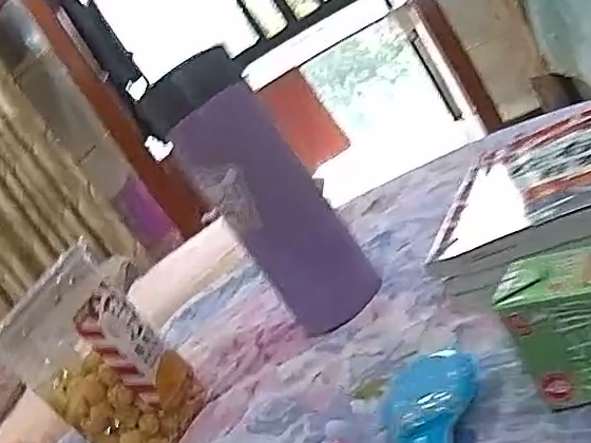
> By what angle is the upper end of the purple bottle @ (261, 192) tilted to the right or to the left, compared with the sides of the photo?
35 degrees to the left
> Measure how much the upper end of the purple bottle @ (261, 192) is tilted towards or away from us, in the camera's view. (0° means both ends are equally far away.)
4 degrees towards us
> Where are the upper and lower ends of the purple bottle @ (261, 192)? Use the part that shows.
(174, 66) and (350, 320)
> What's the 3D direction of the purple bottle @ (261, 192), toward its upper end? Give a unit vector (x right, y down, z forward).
[-0.56, -0.82, -0.13]
